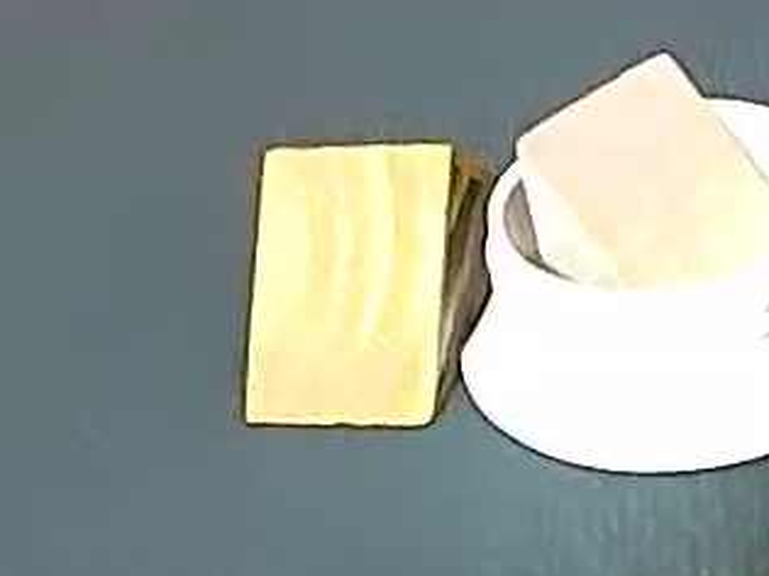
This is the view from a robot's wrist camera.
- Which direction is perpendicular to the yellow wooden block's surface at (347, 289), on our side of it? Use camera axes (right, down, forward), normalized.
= [-0.35, -0.12, -0.93]
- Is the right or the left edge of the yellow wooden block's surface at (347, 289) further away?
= the left edge
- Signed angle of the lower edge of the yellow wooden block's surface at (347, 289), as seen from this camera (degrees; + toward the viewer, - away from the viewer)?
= 8
